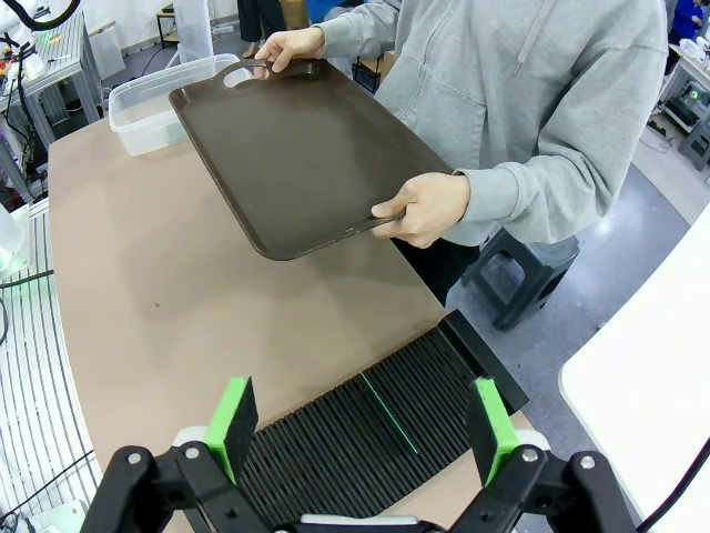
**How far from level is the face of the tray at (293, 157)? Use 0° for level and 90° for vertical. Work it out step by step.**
Normal (right, down, forward): [0.18, -0.56, -0.81]
Up: [0.09, -0.54, -0.84]
Result: 5°.

